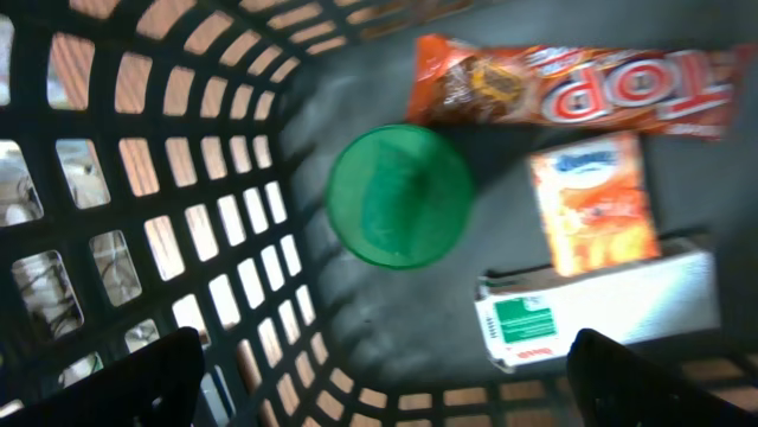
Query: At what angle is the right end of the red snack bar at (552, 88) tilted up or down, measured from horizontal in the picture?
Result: down by 2 deg
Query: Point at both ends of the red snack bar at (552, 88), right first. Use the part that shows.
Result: (739, 95) and (410, 82)
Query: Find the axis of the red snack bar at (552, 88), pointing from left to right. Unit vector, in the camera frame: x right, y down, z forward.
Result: x=0.98, y=0.09, z=-0.17
